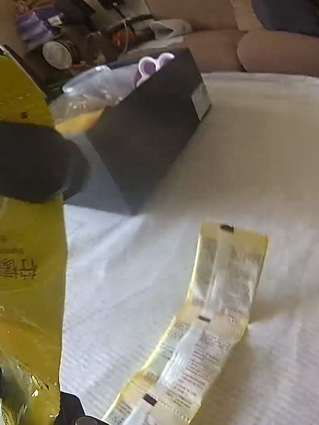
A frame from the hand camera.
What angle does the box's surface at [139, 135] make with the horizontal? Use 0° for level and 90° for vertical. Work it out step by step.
Normal (right, down, forward): [0.83, 0.17, -0.53]
Up: [-0.26, -0.75, -0.61]
Result: 89 degrees.
